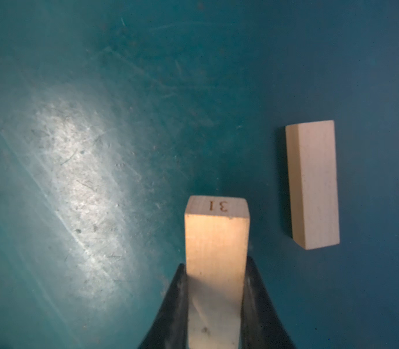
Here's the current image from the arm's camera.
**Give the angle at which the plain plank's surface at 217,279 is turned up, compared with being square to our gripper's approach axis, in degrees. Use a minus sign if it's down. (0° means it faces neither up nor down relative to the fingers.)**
10

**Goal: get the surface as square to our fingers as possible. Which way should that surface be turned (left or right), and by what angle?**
Turn it 5 degrees right.

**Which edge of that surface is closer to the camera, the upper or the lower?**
The upper edge.

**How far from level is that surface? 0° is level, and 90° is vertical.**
18 degrees.

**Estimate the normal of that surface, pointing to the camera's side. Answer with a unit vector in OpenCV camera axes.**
x=-0.10, y=0.34, z=-0.93

